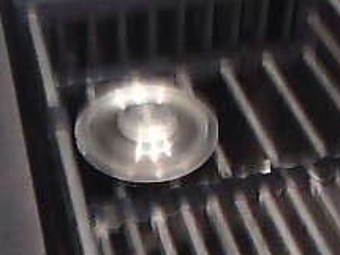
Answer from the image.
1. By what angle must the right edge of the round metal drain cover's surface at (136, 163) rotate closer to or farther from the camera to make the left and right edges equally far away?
Turn it 1 degree closer to the camera
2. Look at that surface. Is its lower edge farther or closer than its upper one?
Closer
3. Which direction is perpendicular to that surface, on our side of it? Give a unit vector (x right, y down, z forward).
x=0.04, y=-0.70, z=-0.71
